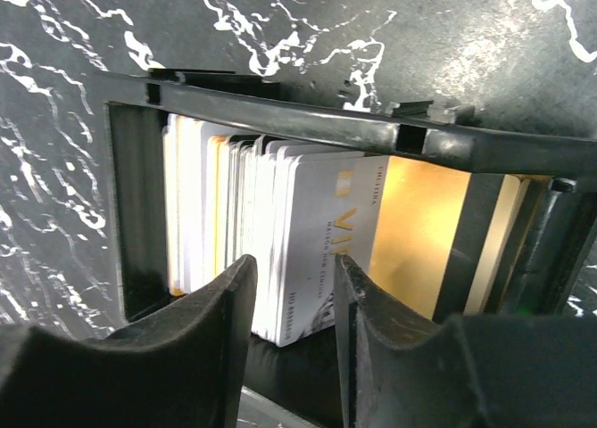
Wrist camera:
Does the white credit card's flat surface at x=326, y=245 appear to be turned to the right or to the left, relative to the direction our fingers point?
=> Right
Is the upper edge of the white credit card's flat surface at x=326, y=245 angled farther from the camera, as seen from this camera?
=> No
